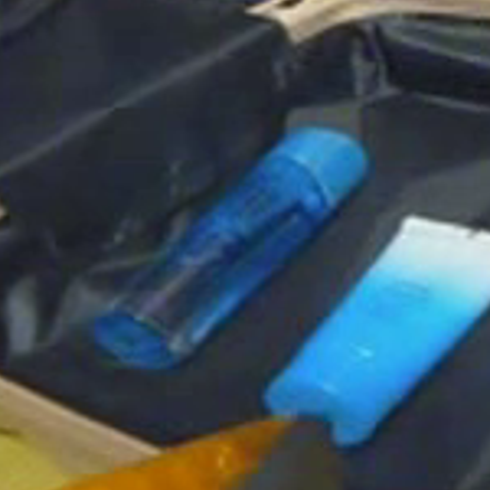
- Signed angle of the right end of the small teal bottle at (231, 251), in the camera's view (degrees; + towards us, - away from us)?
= -26
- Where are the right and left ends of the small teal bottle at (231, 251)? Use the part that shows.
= (350, 139) and (116, 363)
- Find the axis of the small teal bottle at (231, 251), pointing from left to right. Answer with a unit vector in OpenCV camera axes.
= x=0.61, y=-0.66, z=0.44
